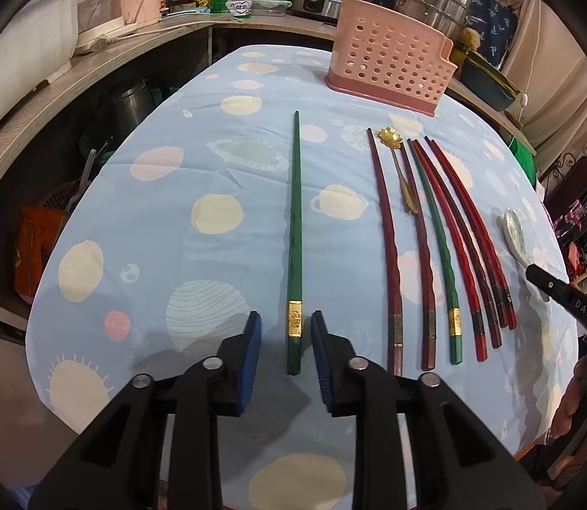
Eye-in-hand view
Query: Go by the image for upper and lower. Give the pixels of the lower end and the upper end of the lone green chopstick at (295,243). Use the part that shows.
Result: (293,375) and (295,111)
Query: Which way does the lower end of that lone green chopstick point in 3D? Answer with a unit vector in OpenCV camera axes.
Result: x=-0.01, y=0.88, z=-0.48
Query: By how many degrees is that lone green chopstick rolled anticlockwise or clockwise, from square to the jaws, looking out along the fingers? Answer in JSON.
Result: {"direction": "clockwise", "degrees": 3}
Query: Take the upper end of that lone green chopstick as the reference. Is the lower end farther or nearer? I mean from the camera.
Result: nearer
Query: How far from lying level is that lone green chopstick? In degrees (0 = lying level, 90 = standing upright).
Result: 1°
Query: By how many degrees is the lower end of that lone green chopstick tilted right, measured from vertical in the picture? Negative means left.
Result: -1
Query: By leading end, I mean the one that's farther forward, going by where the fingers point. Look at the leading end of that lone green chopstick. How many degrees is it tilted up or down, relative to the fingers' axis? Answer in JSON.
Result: {"direction": "up", "degrees": 46}
